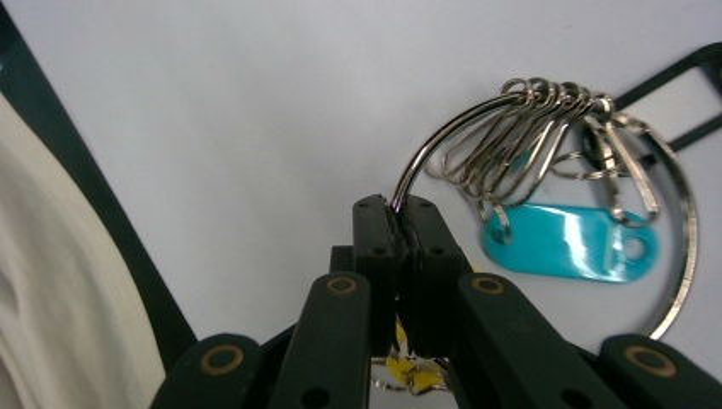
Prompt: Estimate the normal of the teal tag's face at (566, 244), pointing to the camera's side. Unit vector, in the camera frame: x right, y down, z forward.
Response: [-0.24, 0.17, -0.96]

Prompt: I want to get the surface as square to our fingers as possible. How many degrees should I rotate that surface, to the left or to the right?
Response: turn it to the right by 14 degrees

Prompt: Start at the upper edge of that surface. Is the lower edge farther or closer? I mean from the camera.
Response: farther

